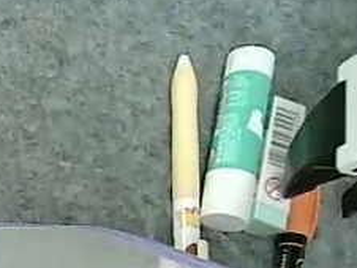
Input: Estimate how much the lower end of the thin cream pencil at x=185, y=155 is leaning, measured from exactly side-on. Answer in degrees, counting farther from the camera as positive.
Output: -23
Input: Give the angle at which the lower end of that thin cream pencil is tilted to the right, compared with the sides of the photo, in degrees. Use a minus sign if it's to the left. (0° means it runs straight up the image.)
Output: 2
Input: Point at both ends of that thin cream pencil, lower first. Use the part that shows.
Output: x=188, y=253 and x=182, y=54
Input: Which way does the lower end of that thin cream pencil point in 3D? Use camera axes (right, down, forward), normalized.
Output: [0.05, 0.91, -0.40]
